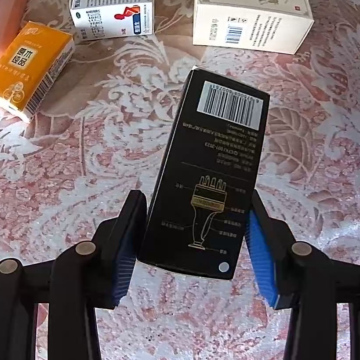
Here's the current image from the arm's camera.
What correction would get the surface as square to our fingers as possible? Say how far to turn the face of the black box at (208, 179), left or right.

Turn it left by 10°

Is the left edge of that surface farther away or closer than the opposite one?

Closer

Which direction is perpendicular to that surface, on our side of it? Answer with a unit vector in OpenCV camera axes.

x=0.12, y=-0.12, z=-0.99

